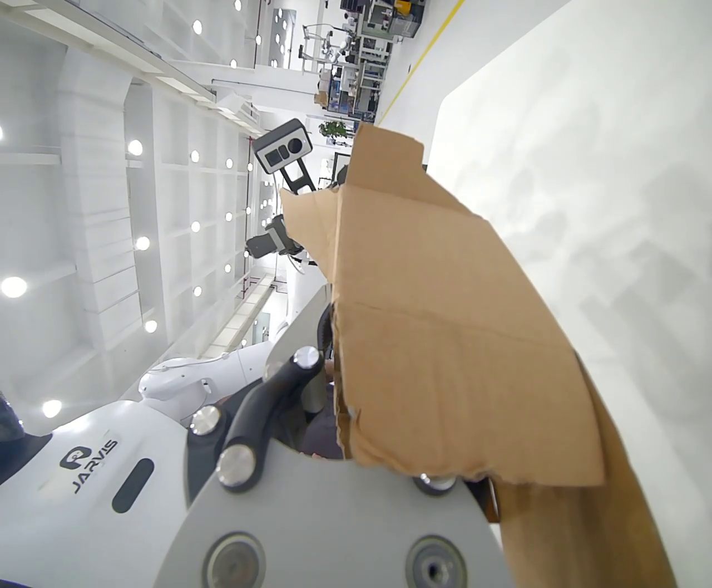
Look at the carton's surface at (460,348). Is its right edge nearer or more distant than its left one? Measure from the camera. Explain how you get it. Normal (right, down, forward): [0.20, -0.60, -0.78]
Result: more distant
